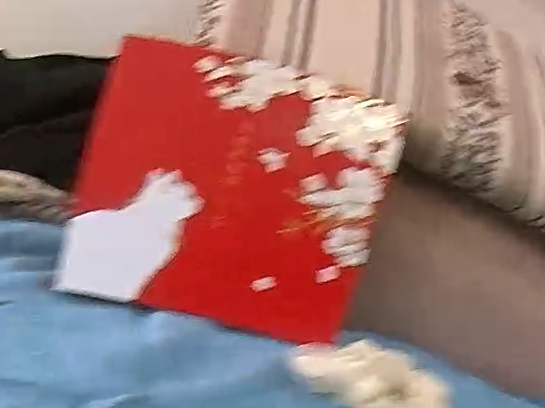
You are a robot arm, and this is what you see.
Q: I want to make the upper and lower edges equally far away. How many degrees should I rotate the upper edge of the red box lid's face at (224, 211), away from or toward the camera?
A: Turn it toward the camera by 2°
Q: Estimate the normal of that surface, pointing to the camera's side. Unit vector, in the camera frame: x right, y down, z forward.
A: (0.15, -0.05, -0.99)
